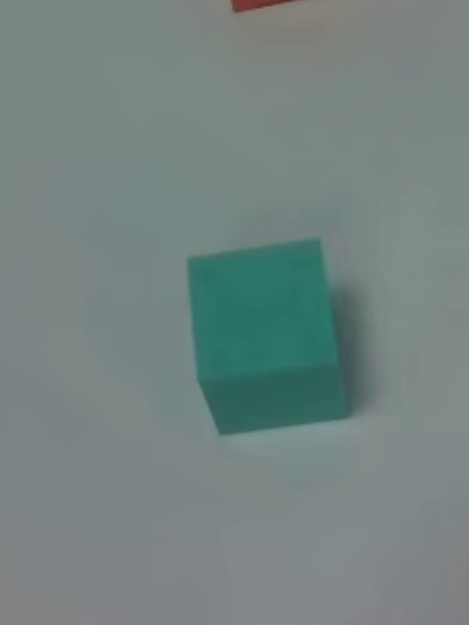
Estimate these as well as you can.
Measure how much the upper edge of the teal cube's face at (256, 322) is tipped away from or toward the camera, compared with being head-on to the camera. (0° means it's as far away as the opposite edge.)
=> 30 deg away
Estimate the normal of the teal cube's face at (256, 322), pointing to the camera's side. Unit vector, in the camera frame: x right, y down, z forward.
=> x=-0.15, y=-0.51, z=-0.85
